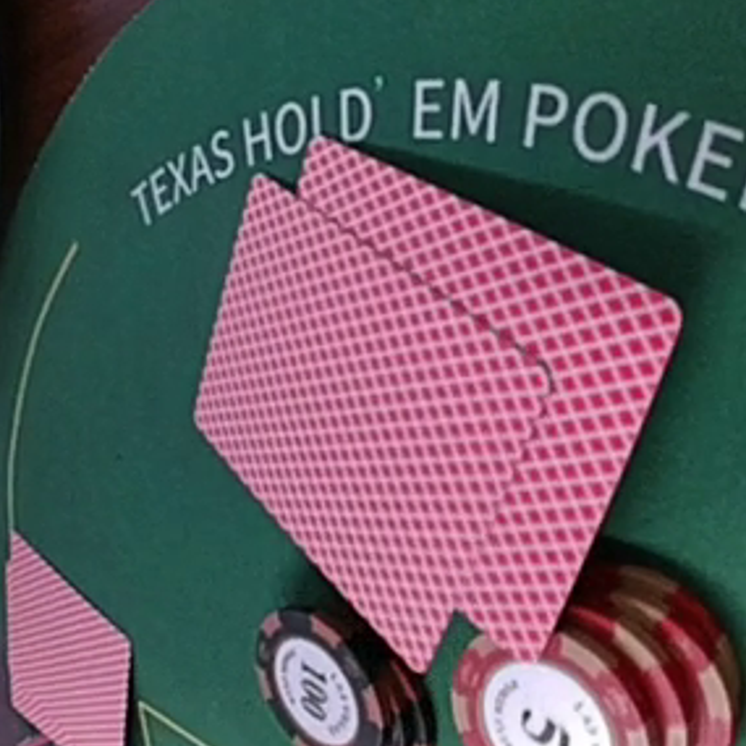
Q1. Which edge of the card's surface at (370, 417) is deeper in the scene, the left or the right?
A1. left

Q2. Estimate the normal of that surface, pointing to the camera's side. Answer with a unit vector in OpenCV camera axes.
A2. (-0.75, 0.05, -0.66)

